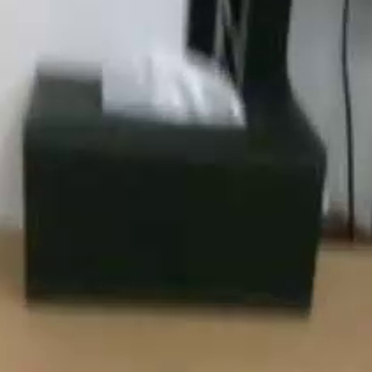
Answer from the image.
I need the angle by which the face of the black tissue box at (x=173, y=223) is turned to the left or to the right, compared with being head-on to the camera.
right by 5 degrees
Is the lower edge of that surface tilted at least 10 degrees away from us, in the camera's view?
yes
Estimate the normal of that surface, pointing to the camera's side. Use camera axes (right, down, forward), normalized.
x=0.09, y=0.31, z=-0.94
